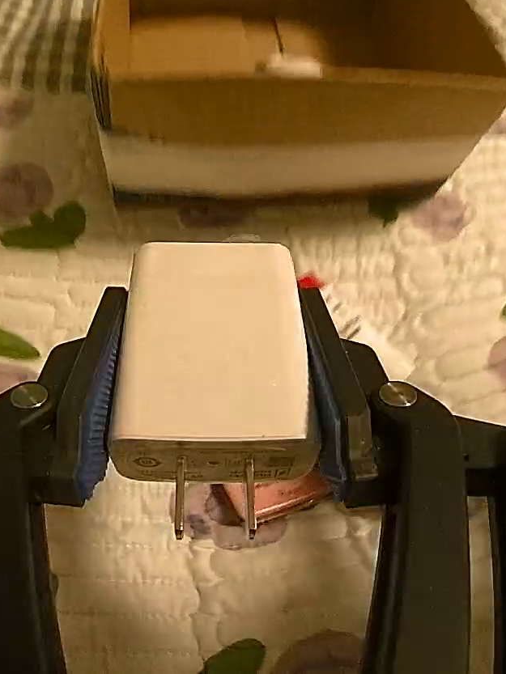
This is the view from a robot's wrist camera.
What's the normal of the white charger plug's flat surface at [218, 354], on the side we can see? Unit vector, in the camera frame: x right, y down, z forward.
x=0.07, y=-0.59, z=-0.81

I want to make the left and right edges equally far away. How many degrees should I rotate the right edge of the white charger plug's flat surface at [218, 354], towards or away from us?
turn it towards us by 1 degree

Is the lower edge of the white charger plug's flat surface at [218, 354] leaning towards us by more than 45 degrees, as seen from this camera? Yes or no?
no

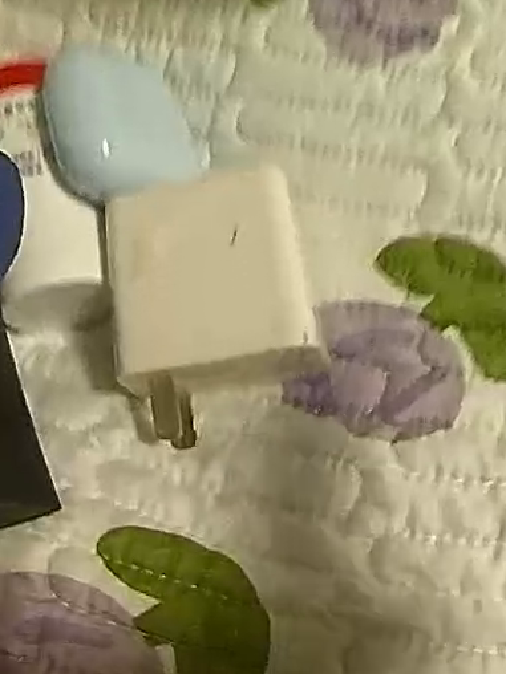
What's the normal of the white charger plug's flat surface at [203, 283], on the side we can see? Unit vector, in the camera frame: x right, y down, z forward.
x=-0.18, y=-0.29, z=-0.94

